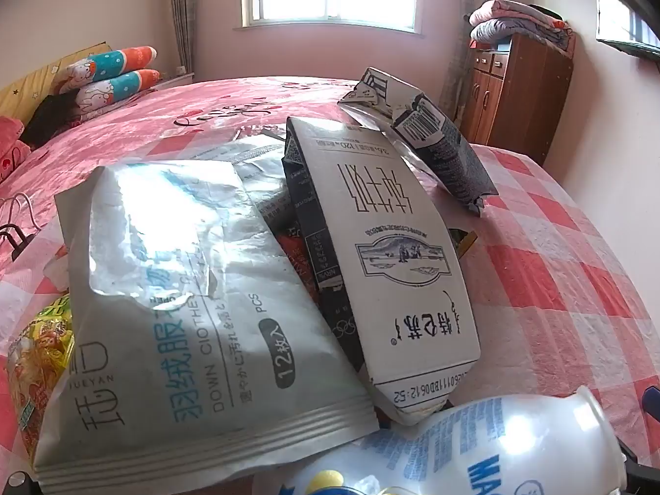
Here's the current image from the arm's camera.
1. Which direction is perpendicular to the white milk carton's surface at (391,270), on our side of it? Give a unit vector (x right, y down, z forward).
[0.29, -0.54, -0.79]
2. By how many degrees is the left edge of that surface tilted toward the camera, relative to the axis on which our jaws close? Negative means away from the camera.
12
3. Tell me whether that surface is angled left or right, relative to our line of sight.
right
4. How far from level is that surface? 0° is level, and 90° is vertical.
21°
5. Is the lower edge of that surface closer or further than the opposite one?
closer
